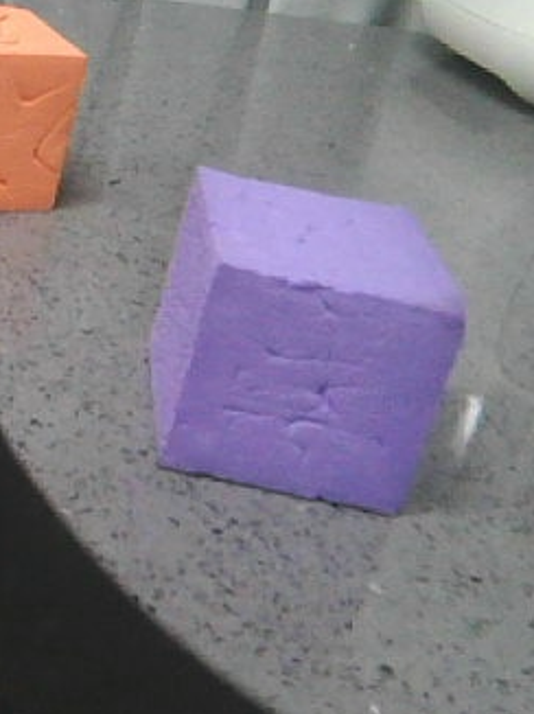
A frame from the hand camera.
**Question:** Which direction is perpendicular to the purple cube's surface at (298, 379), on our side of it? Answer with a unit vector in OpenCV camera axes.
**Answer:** (0.13, 0.49, -0.86)

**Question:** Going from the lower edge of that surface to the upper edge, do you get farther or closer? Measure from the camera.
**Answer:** Closer

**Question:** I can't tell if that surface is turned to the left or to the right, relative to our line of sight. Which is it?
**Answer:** Right

